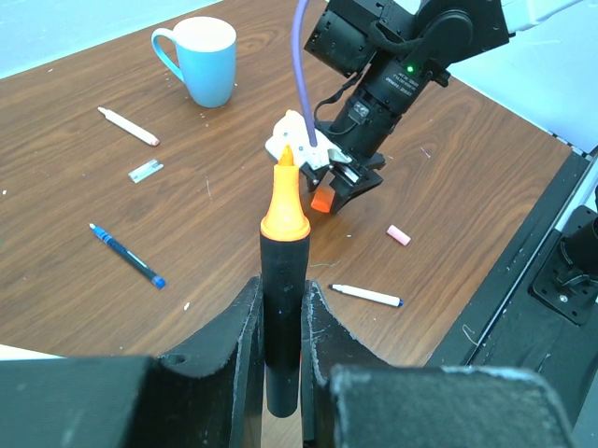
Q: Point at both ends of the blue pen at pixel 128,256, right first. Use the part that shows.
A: 164,286 and 89,224
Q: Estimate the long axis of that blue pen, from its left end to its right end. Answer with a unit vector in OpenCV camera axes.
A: [0.80, 0.55, -0.24]
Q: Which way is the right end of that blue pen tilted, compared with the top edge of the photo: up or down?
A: down
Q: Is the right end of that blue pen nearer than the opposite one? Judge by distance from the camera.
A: yes
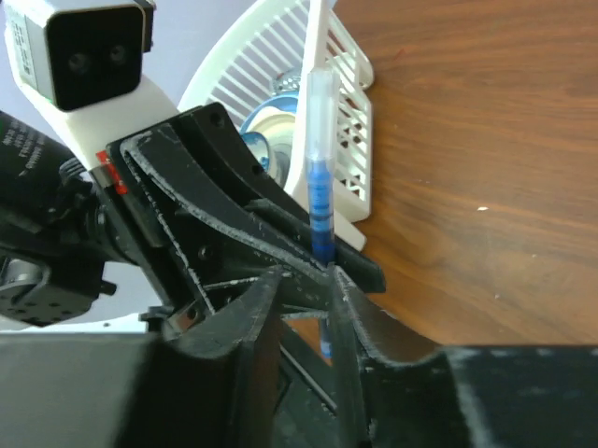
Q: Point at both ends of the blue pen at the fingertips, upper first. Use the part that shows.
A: 320,68 and 321,265
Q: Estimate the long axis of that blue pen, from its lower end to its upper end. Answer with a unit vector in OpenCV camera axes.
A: [-0.04, -0.85, -0.52]
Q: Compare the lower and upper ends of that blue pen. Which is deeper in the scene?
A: lower
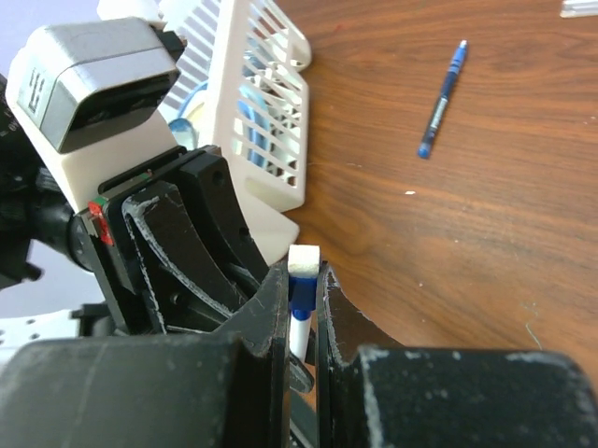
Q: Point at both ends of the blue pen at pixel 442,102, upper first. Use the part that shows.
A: 465,40 and 421,157
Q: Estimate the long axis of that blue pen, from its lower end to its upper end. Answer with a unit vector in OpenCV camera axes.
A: [0.37, -0.93, 0.04]
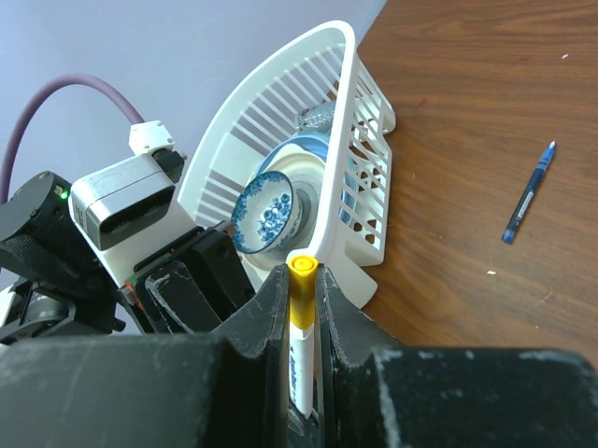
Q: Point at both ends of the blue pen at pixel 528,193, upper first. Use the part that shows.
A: 554,141 and 504,242
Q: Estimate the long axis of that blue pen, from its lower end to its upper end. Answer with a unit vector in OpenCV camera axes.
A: [0.48, -0.88, 0.06]
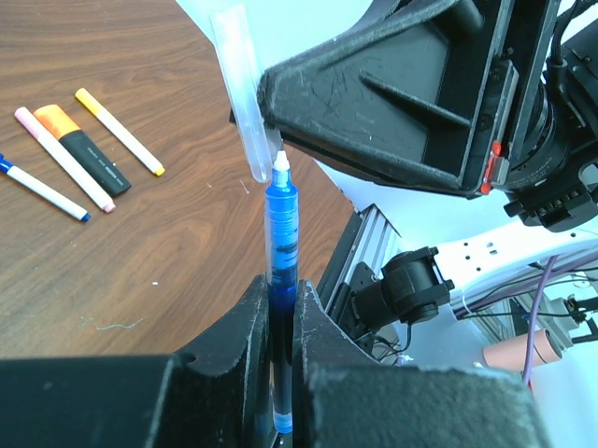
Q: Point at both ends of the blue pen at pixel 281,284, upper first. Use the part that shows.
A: 281,150 and 281,433
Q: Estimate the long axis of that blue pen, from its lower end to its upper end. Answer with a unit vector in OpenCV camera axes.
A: [0.02, -0.94, -0.35]
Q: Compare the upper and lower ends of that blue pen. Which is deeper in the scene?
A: lower
